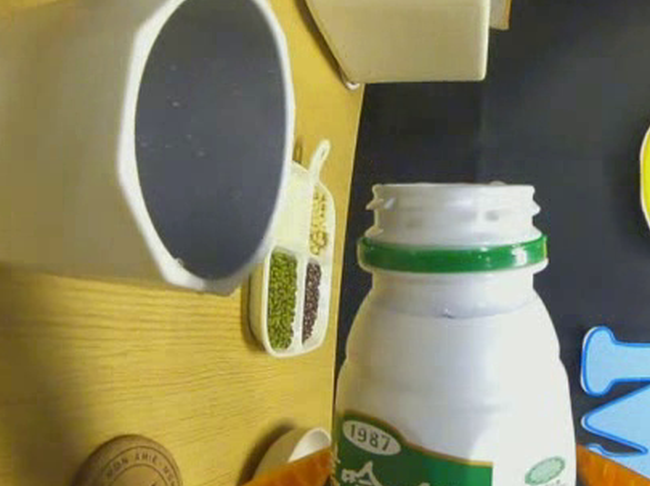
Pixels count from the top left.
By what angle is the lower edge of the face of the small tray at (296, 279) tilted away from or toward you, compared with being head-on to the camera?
Away from me by 3 degrees

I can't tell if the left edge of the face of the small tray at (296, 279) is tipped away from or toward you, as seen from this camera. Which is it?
Toward me

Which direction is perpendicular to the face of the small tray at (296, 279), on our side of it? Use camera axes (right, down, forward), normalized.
(0.94, 0.00, -0.35)

